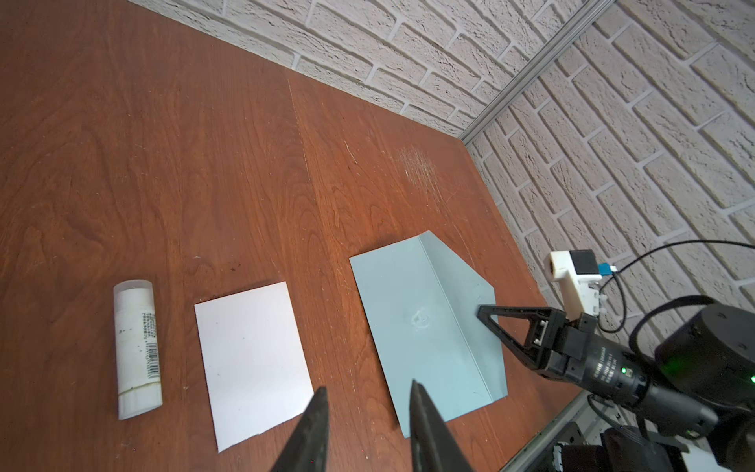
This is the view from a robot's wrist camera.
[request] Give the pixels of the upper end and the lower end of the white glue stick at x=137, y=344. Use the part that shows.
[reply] x=134, y=279 and x=140, y=414
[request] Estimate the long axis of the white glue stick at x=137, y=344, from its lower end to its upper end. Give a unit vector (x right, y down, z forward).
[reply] [-0.35, -0.86, 0.36]
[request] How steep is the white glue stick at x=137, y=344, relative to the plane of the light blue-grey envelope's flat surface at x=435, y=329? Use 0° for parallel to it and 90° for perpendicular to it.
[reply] 3°
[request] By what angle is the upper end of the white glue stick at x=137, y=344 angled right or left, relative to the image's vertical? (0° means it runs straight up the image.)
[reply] 2° left
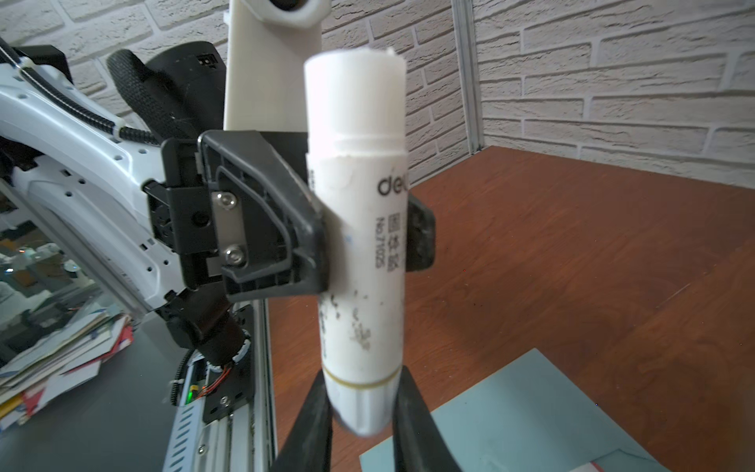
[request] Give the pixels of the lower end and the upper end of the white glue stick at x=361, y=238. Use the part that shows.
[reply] x=371, y=436 and x=351, y=48
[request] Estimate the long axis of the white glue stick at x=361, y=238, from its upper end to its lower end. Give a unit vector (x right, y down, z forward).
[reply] [0.04, 0.96, 0.28]
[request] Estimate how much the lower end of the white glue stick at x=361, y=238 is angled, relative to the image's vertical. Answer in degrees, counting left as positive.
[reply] -3
